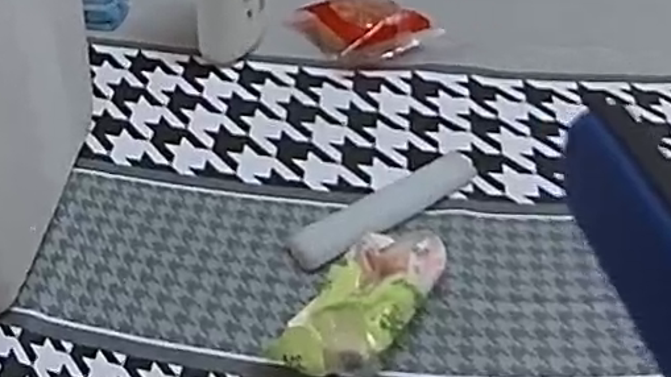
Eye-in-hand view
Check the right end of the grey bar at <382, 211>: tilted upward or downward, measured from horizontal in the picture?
Upward.
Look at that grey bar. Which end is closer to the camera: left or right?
The left end.
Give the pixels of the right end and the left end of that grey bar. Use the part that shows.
<472, 162> and <290, 255>
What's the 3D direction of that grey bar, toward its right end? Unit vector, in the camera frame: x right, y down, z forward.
(0.80, -0.37, 0.47)
